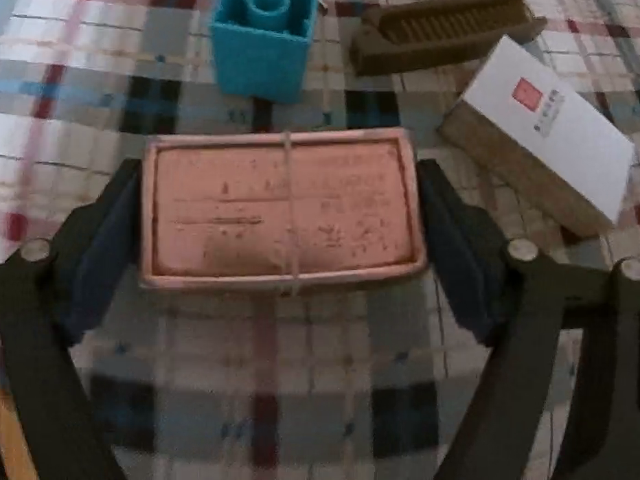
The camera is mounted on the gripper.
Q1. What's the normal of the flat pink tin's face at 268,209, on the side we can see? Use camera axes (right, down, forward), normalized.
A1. [0.14, -0.21, -0.97]

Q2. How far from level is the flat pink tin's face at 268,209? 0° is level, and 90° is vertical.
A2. 2 deg

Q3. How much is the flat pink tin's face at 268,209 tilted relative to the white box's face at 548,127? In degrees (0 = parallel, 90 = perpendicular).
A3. 2 deg

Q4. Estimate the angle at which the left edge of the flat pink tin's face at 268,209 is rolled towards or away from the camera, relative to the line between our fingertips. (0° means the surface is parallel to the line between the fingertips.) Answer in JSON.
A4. {"direction": "towards", "degrees": 2}

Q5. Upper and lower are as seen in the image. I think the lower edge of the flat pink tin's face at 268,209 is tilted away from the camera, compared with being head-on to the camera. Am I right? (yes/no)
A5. No

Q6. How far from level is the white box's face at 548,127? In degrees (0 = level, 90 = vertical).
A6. 2 deg

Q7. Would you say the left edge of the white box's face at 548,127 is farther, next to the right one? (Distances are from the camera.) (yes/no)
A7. No

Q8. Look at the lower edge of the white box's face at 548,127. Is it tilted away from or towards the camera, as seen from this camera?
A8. Towards

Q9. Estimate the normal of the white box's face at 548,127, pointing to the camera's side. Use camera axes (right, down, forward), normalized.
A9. [0.13, -0.18, -0.98]

